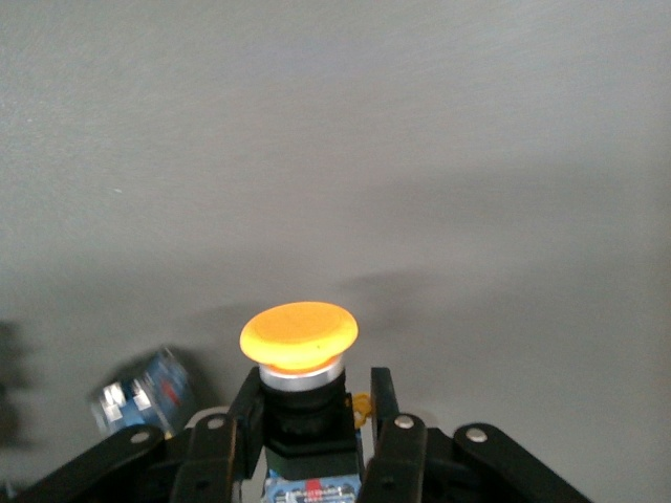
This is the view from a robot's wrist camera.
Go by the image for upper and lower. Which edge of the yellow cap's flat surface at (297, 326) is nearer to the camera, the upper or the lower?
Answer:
lower
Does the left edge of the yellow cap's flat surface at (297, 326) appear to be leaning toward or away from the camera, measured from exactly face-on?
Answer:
away
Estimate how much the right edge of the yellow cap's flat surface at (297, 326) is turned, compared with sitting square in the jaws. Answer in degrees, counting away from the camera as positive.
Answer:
-4
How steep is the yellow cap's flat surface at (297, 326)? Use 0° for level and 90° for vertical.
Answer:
88°
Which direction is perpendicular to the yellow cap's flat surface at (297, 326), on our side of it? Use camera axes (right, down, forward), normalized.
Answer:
(-0.08, -0.96, -0.28)
